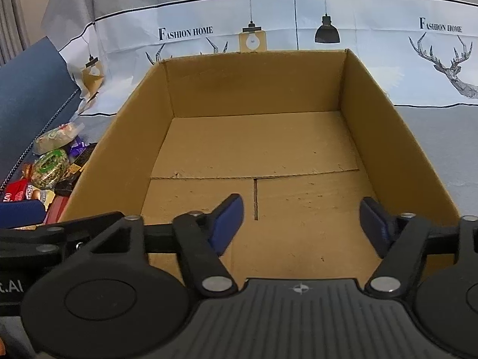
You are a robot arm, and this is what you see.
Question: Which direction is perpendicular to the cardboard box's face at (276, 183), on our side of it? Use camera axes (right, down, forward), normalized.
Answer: (-0.14, -0.68, -0.72)

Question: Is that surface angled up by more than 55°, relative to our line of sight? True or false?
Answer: false

